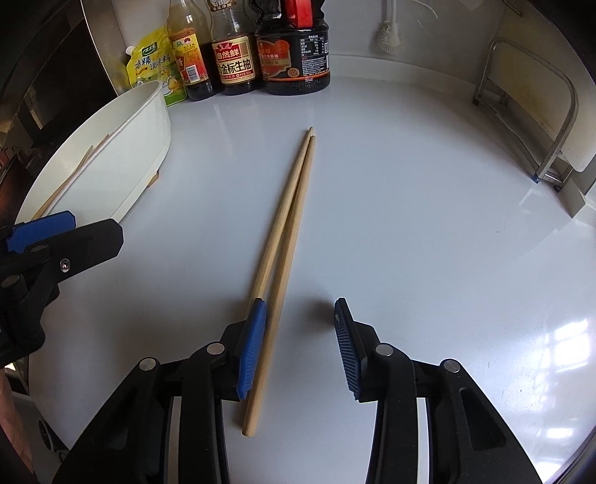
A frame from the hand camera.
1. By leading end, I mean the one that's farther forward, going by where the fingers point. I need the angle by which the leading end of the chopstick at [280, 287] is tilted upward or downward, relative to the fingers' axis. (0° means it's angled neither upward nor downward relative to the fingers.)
49 degrees up
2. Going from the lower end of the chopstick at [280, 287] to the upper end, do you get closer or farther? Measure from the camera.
farther
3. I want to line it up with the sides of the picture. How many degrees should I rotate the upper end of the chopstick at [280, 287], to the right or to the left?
turn it 12 degrees left
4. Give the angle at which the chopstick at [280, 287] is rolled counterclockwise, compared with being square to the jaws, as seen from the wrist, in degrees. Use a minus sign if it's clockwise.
-13
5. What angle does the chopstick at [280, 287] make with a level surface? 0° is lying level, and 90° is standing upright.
1 degree
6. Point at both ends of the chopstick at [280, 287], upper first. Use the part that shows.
[314, 136] and [249, 436]
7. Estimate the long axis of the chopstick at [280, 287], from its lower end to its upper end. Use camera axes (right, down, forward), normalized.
(0.18, -0.86, 0.47)
